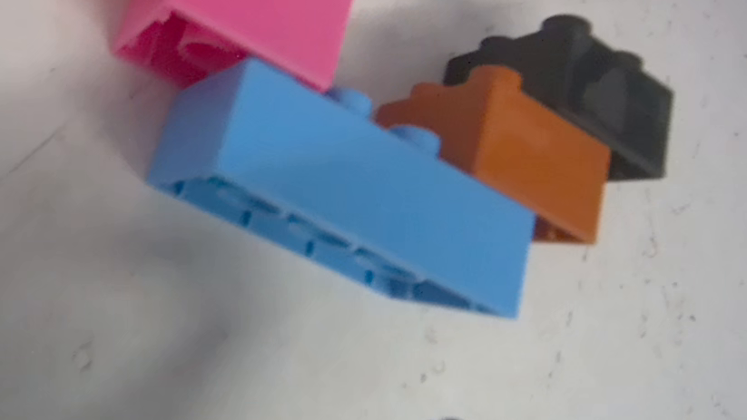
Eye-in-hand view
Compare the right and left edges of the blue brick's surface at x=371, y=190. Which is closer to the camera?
left
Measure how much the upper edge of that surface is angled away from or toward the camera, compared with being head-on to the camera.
away by 2°
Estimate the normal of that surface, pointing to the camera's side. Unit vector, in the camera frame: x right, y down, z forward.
[0.63, -0.01, -0.78]
